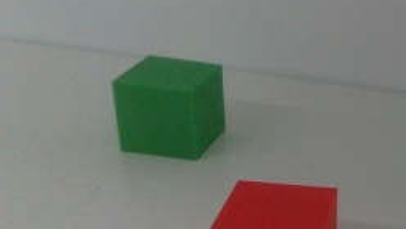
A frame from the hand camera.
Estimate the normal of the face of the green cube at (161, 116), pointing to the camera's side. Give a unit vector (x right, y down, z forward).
(-0.34, 0.42, -0.84)

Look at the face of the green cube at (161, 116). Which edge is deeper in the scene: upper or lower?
lower

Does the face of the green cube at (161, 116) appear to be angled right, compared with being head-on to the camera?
no

